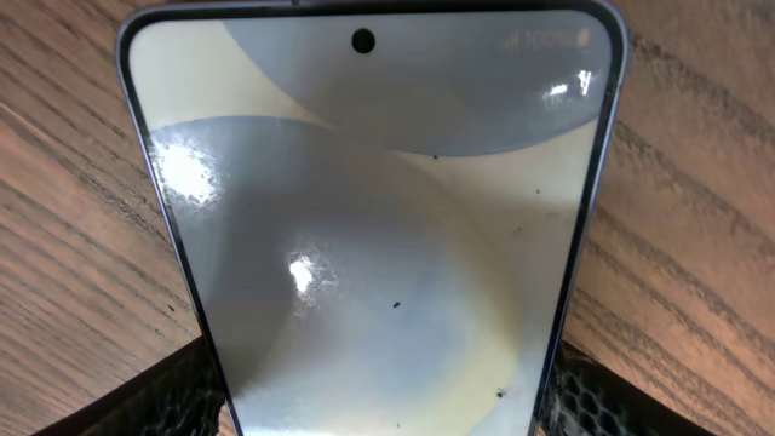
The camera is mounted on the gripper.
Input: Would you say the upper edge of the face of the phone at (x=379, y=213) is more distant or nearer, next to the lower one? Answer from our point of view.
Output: Nearer
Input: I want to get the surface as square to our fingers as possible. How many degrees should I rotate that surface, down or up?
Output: Turn it 1 degree up
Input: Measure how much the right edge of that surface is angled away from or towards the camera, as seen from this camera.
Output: 4 degrees towards
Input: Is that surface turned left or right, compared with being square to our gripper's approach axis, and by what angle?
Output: 2 degrees left
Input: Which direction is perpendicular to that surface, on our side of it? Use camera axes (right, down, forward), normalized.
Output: [-0.05, 0.45, -0.89]
